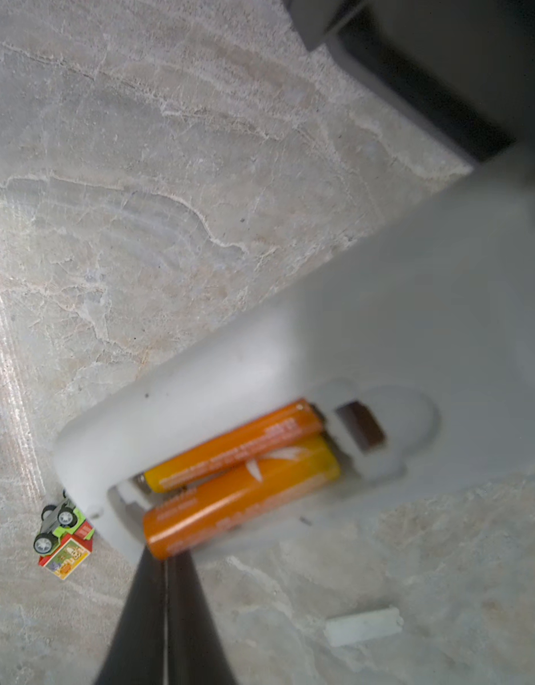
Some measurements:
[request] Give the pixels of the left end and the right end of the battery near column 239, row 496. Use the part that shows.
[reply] column 146, row 540 and column 332, row 453
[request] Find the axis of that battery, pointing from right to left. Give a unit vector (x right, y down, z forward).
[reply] [-0.87, 0.48, 0.04]
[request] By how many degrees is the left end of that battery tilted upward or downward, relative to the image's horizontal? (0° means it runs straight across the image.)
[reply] Down by 25 degrees
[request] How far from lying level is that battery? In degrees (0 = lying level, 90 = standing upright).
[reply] 13 degrees
